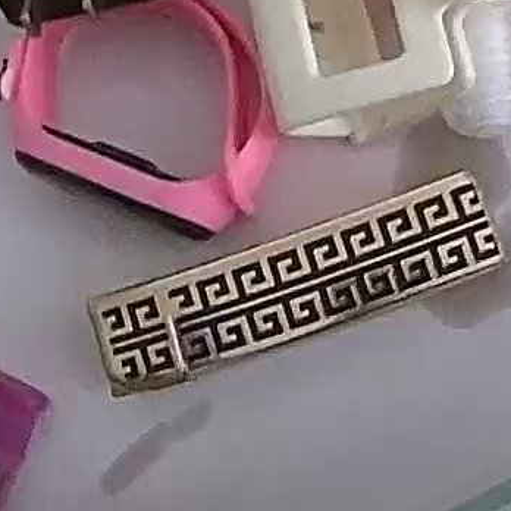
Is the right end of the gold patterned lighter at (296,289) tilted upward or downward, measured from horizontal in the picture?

Up.

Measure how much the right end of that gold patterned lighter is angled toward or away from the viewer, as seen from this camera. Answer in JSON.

{"direction": "toward", "degrees": 6}

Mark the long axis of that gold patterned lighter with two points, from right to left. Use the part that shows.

(490,213) and (98,357)

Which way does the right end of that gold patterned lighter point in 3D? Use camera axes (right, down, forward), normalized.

[0.93, -0.35, -0.13]

